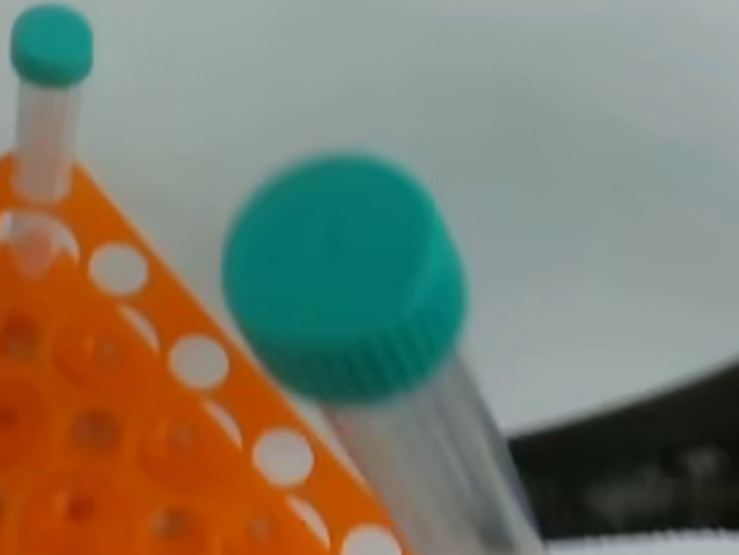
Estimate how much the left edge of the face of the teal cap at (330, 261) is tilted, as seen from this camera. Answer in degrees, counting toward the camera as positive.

-5

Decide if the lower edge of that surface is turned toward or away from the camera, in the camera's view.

Toward the camera

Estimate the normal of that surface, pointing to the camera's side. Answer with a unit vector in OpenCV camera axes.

[-0.06, -0.40, -0.92]

